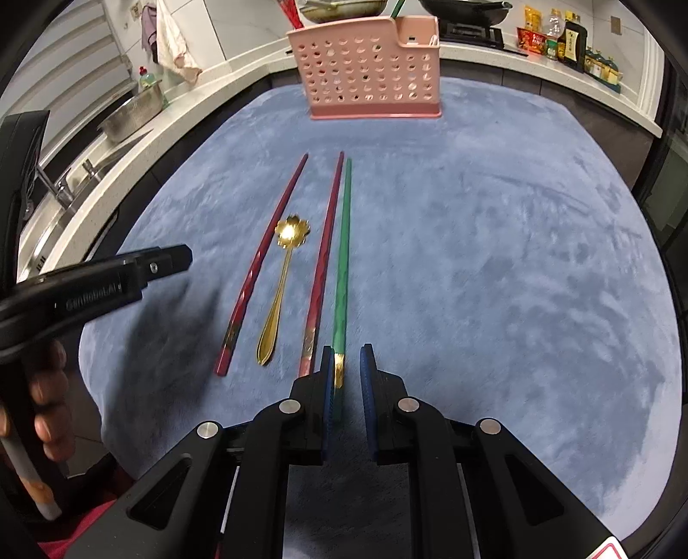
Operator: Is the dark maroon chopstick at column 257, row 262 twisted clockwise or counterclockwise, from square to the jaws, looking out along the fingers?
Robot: Clockwise.
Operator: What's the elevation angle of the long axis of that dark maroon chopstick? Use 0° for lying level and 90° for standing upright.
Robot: 0°.
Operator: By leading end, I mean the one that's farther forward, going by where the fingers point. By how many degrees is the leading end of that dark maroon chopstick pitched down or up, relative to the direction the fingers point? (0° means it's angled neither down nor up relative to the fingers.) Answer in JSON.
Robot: {"direction": "up", "degrees": 47}
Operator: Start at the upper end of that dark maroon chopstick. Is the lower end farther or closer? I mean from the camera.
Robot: Closer.
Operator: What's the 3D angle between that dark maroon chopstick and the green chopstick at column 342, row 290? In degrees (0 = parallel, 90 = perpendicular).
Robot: 8°.
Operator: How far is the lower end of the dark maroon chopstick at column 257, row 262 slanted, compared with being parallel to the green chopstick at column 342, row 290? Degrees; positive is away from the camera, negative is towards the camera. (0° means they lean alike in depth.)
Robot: 5
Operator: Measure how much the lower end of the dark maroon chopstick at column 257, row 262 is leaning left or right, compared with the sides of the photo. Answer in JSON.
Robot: {"direction": "left", "degrees": 22}
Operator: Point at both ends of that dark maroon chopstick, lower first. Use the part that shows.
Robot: column 219, row 376 and column 307, row 153
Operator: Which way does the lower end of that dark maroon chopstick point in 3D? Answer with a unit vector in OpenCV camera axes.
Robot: (-0.18, 0.85, -0.49)
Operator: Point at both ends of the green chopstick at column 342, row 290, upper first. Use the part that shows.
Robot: column 348, row 157 and column 336, row 422
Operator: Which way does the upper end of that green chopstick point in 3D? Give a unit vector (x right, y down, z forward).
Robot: (0.04, -0.85, 0.53)
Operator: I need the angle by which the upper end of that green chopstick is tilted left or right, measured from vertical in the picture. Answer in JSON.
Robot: {"direction": "right", "degrees": 3}
